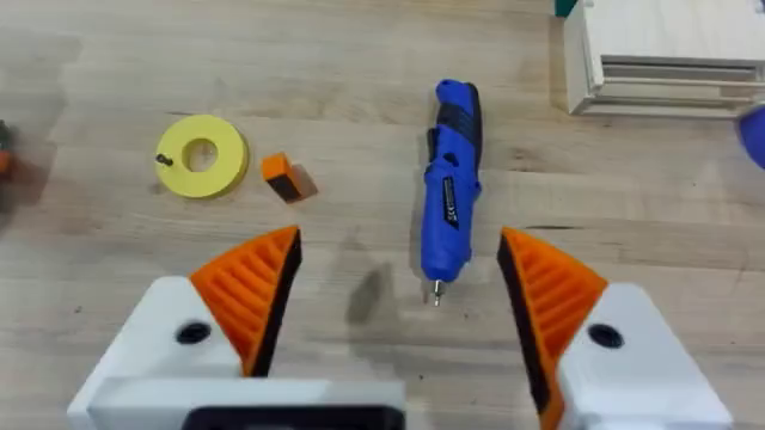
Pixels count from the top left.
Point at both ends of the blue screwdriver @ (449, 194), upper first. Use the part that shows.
(461, 80) and (438, 305)
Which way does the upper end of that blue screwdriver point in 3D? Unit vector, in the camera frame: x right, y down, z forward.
x=0.13, y=-0.96, z=0.23
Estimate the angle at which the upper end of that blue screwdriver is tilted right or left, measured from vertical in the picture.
Right by 6 degrees.
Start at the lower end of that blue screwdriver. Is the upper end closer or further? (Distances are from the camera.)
Further.
